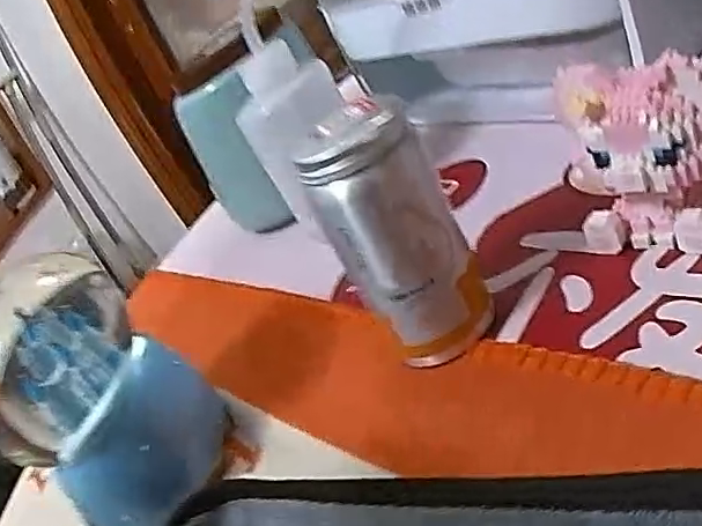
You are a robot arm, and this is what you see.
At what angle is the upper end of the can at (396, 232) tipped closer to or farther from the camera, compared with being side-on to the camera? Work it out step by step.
Ends: upper (337, 110); lower (462, 352)
Axis, lower to upper (right, down, forward): [-0.50, -0.78, -0.38]
Result: 23° closer
